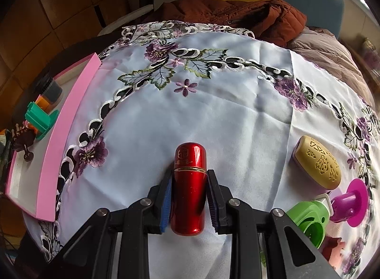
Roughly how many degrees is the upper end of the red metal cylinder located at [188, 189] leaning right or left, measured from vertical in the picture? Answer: Right by 3°
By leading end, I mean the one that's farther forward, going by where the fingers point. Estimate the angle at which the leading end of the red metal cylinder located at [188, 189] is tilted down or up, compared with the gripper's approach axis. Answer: Up by 55°
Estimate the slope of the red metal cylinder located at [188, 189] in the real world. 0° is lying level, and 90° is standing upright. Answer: 7°
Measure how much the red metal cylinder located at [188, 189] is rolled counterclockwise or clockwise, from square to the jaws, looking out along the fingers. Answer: Clockwise by 4°
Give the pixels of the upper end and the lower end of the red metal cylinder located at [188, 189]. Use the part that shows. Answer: [191, 142] and [185, 236]
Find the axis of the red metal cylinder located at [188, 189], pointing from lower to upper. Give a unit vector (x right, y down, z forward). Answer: x=0.05, y=-0.94, z=0.33
